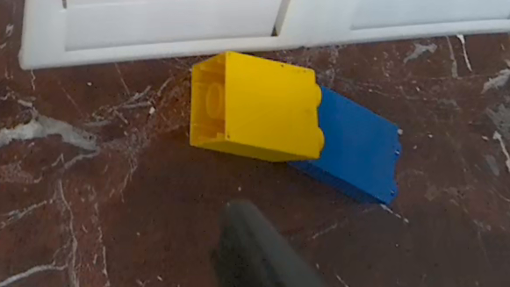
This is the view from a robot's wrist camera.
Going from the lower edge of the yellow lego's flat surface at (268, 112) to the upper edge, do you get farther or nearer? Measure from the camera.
farther
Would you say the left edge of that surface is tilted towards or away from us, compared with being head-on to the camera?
towards
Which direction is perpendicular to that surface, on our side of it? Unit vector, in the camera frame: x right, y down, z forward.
x=0.50, y=-0.10, z=-0.86
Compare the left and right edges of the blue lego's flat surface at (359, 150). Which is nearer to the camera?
left
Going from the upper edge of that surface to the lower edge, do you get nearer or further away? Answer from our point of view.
nearer
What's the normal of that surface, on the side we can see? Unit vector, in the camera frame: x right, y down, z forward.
x=0.51, y=-0.10, z=-0.85
